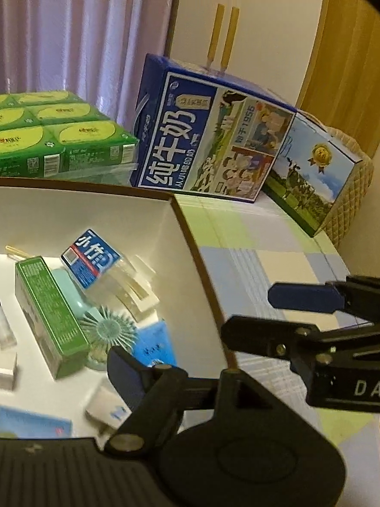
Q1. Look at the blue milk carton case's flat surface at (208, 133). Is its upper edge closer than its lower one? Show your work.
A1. Normal (right, down, forward): [0.33, 0.75, -0.58]
Result: Yes.

